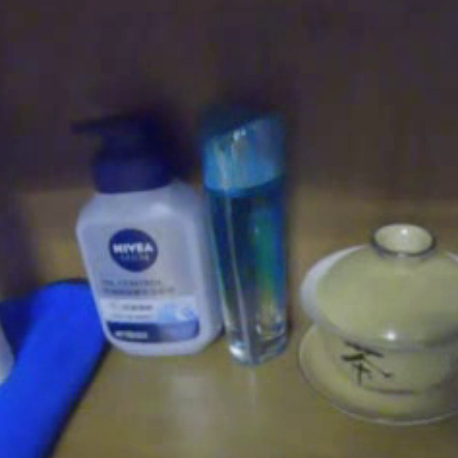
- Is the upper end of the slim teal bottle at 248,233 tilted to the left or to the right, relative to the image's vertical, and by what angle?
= to the left by 5 degrees
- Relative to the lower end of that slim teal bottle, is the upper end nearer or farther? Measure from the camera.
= nearer
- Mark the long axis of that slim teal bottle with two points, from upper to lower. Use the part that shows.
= 240,104 and 262,363
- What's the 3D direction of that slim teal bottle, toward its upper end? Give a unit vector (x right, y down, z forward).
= x=-0.10, y=-0.87, z=-0.48
